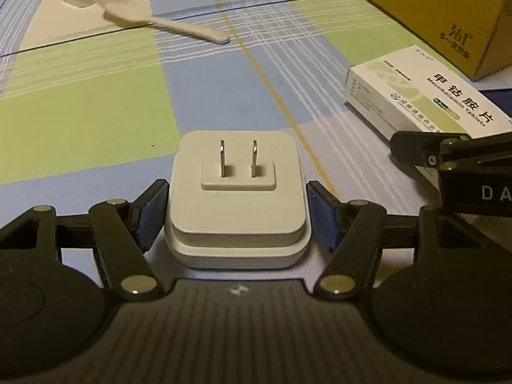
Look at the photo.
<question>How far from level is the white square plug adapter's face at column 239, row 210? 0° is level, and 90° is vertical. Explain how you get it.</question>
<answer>Normal (right, down, forward): [0.05, -0.51, -0.86]
Up: [0.04, -0.53, -0.85]
Result: 2 degrees.</answer>
